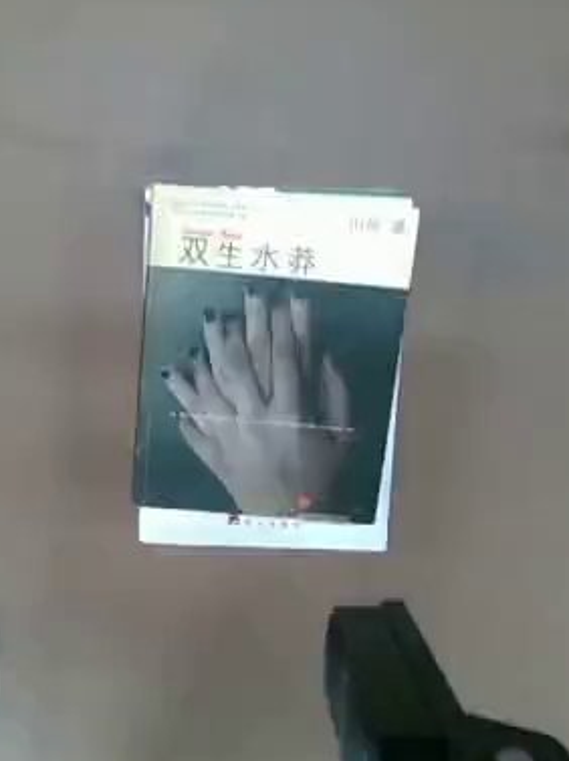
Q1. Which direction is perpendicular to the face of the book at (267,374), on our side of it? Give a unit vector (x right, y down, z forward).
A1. x=0.07, y=0.23, z=-0.97

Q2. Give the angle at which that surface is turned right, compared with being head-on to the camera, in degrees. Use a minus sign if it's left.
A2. 3

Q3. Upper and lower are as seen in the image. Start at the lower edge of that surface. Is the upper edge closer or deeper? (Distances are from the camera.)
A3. Closer.

